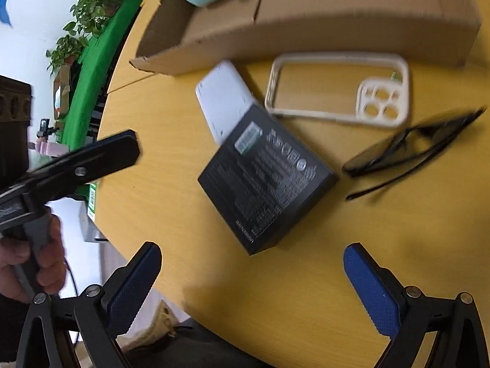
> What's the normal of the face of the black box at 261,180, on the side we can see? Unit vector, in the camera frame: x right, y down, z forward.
[-0.55, -0.06, -0.83]
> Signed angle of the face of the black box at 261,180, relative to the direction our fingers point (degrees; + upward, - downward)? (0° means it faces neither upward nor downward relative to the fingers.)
20
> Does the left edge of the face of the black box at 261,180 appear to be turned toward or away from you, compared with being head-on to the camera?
away
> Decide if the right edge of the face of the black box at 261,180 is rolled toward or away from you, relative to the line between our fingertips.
toward
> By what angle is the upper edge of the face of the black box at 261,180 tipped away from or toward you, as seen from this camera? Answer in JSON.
{"direction": "away", "degrees": 5}
